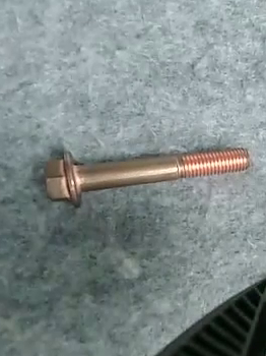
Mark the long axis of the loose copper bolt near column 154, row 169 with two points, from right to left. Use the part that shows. column 250, row 157 and column 45, row 183
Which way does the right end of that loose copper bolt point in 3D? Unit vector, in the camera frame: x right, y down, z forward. (0.99, -0.16, 0.00)
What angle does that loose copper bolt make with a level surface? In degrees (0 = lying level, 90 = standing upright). 1 deg
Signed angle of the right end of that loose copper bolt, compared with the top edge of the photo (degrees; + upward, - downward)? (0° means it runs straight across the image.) 7
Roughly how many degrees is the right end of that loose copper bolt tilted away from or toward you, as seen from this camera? 3 deg away
